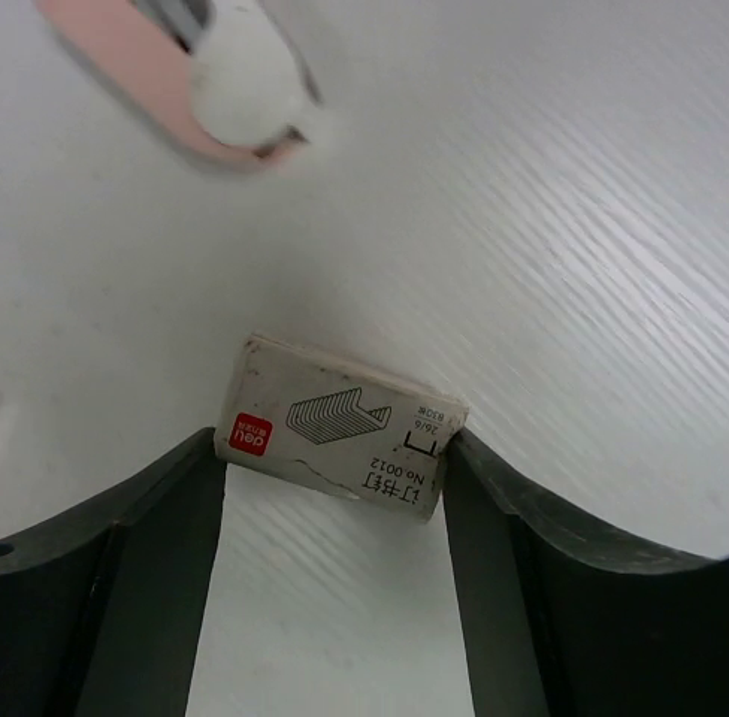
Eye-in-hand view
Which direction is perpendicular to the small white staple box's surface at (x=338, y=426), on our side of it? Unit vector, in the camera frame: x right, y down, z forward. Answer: (0.02, 0.08, -1.00)
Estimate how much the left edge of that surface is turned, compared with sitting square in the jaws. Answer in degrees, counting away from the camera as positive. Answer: -1
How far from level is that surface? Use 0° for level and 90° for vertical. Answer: 6°
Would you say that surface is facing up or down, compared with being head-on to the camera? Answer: down
